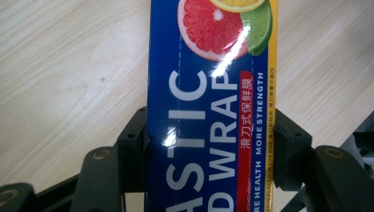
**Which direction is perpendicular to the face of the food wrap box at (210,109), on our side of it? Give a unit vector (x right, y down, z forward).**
(0.03, -0.04, -1.00)

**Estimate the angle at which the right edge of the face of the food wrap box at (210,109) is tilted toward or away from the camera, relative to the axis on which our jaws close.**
1 degree away from the camera.

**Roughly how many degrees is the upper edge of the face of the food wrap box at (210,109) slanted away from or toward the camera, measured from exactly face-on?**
1 degree away from the camera.

